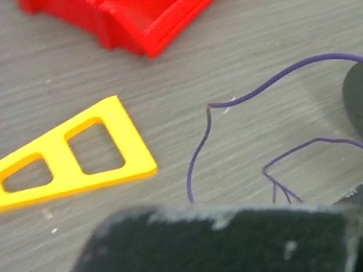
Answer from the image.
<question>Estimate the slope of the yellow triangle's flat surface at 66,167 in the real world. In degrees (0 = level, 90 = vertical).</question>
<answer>0 deg.</answer>
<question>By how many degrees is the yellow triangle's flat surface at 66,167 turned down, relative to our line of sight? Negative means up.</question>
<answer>-25</answer>
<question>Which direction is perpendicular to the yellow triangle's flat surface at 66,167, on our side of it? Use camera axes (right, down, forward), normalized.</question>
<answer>(-0.05, -0.45, -0.89)</answer>
